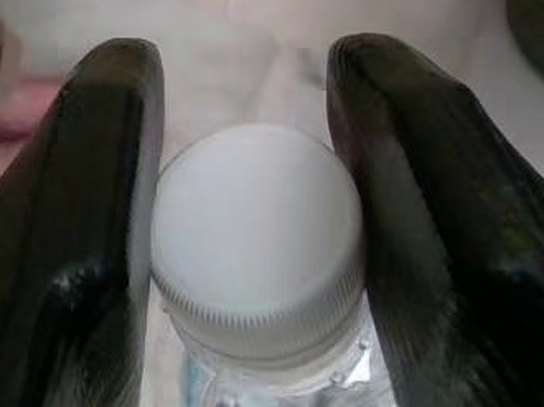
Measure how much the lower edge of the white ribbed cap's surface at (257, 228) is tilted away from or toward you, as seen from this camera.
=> Toward by 28 degrees
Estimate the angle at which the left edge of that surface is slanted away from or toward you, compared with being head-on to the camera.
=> Away by 4 degrees
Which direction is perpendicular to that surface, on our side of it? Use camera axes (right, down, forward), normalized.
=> (-0.05, -0.50, -0.86)
